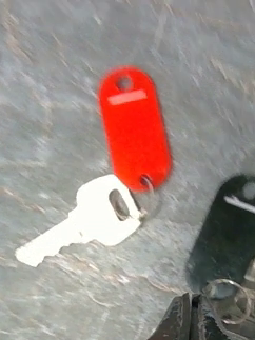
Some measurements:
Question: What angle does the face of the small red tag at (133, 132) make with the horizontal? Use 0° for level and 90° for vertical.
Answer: 1°

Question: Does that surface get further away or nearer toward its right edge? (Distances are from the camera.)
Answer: Nearer

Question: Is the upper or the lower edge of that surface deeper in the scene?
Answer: Upper

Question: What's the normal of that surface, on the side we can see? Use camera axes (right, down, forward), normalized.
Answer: [-0.28, -0.21, -0.94]

